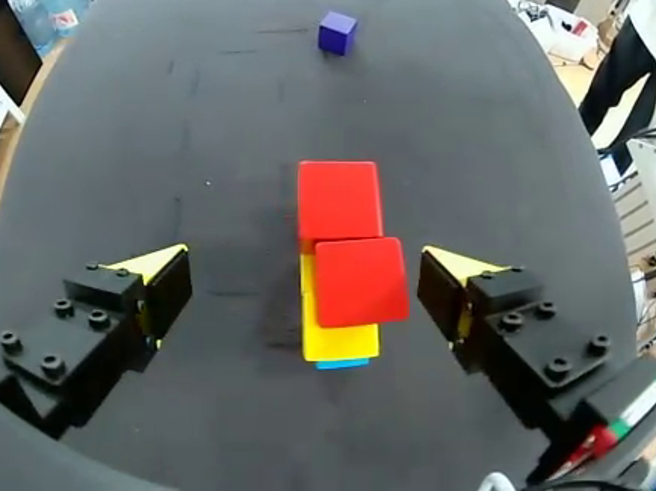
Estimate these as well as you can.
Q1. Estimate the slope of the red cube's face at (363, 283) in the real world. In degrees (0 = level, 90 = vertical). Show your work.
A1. Normal (right, down, forward): x=0.11, y=-0.22, z=-0.97
Up: x=0.11, y=-0.23, z=-0.97
Result: 0°

